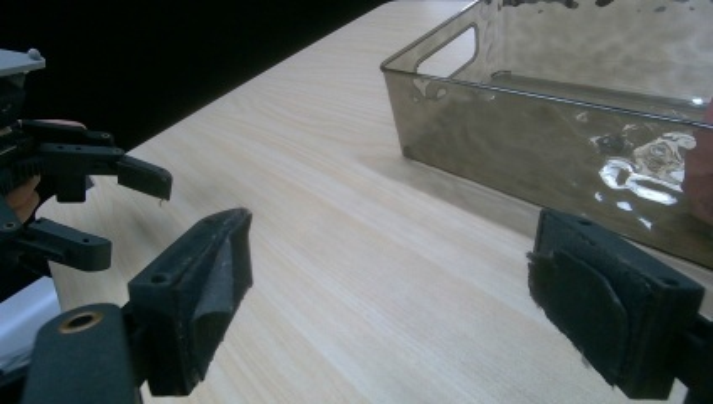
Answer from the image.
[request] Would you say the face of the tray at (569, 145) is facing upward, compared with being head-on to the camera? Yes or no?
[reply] no
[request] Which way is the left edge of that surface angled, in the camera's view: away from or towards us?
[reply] away from us
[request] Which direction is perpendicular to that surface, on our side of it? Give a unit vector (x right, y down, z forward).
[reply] (-0.68, 0.64, -0.35)
